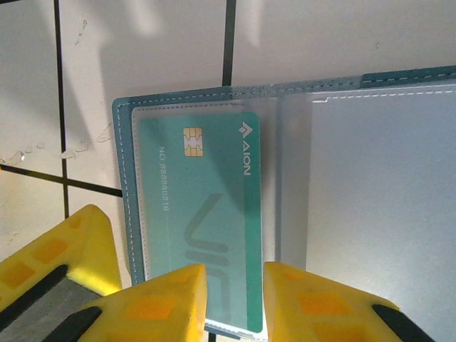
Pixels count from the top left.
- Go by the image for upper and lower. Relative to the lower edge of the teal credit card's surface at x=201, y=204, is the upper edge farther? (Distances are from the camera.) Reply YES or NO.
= NO
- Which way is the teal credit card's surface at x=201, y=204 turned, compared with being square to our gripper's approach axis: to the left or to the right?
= left
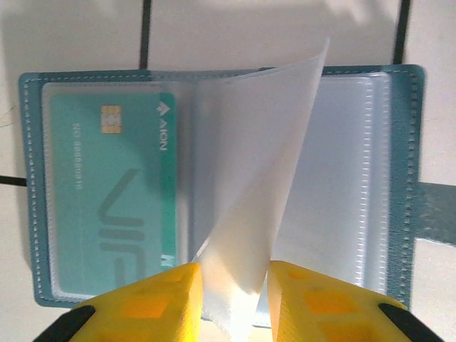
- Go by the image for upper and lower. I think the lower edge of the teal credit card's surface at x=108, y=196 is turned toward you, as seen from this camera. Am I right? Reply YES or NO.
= NO
